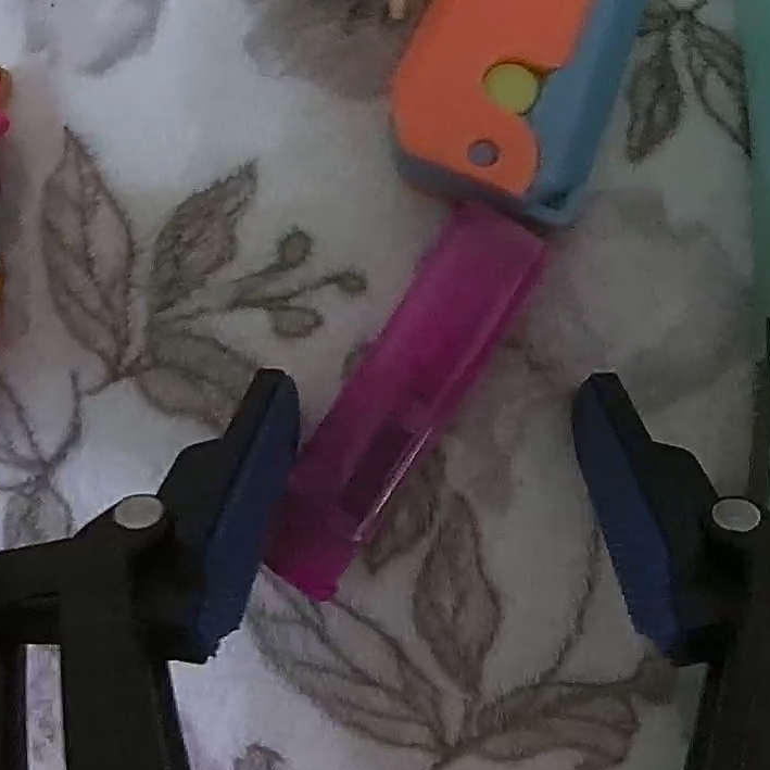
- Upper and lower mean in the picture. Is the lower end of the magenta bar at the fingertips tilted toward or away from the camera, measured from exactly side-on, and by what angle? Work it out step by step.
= Ends: lower [279, 577]; upper [512, 220]
Axis, upper to lower (right, down, forward): (-0.54, 0.84, 0.02)
Result: away by 2 degrees
